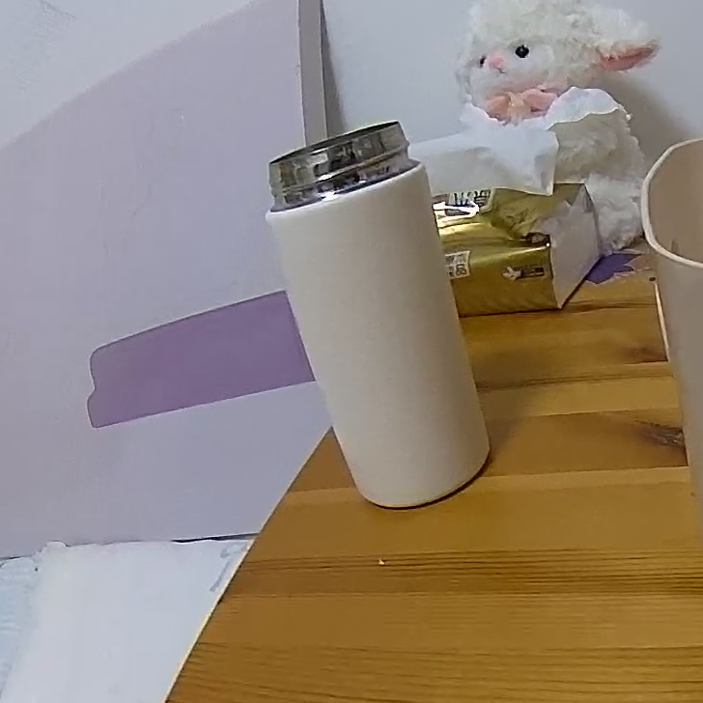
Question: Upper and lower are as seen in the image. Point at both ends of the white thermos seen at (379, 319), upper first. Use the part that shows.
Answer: (338, 134) and (433, 503)

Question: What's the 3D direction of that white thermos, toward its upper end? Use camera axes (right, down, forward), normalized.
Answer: (-0.29, -0.89, -0.35)

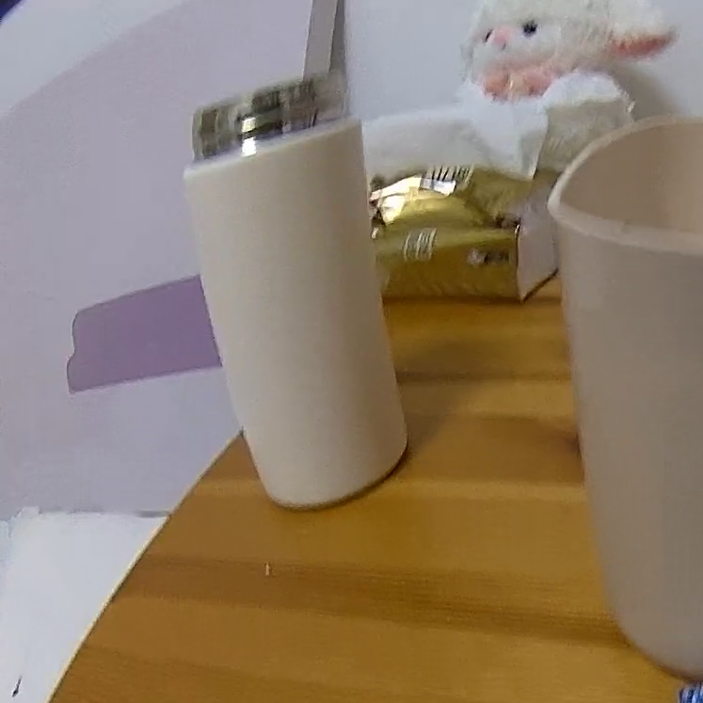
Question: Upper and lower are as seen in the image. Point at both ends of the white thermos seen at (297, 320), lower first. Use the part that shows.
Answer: (348, 499) and (265, 139)

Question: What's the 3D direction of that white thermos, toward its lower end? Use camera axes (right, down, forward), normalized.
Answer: (0.24, 0.88, 0.41)

